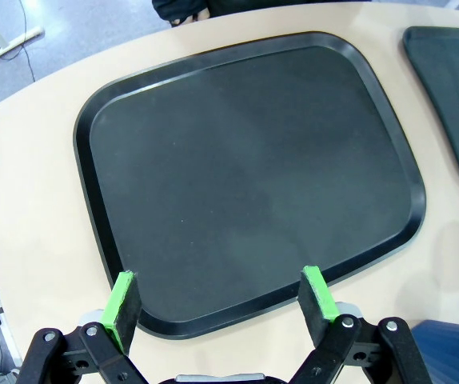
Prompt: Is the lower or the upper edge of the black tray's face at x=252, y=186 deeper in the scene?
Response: The upper edge.

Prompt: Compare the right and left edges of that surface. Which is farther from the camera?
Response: The right edge.

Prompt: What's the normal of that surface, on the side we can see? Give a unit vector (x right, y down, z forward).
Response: x=0.07, y=-0.17, z=-0.98

